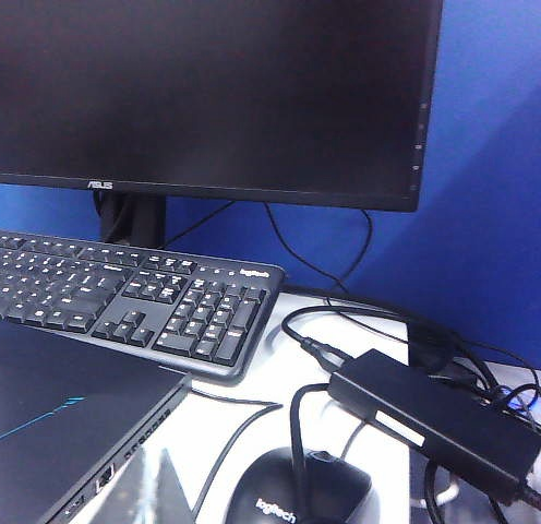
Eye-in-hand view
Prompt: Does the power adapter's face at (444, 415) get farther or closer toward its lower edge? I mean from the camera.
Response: closer

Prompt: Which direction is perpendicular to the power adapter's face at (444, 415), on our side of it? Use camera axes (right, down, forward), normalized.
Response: (0.18, -0.91, -0.38)

